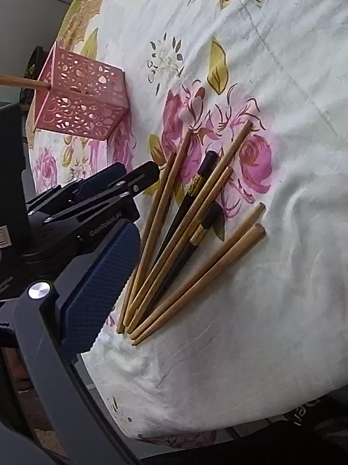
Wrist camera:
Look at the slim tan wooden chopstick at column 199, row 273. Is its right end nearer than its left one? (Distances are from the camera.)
yes
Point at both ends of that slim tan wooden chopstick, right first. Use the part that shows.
column 265, row 206 and column 131, row 336
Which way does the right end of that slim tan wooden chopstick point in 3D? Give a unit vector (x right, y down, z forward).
(0.48, -0.58, -0.65)
